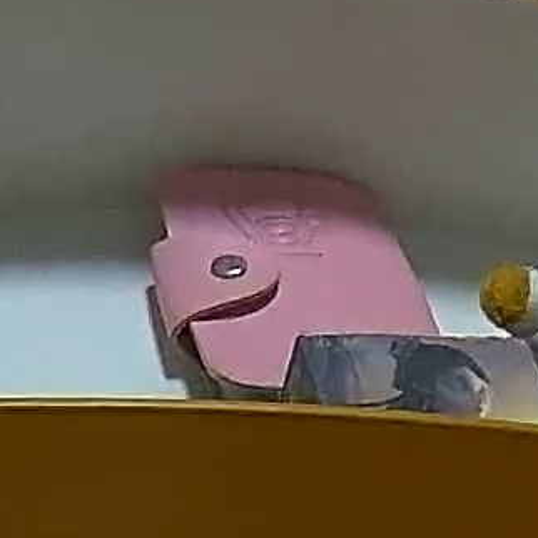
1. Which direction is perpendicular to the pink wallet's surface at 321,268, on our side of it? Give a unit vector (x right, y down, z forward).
x=0.17, y=-0.79, z=-0.59
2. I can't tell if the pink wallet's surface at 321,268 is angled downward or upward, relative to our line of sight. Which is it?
Up
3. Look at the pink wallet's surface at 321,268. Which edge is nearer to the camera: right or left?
Left
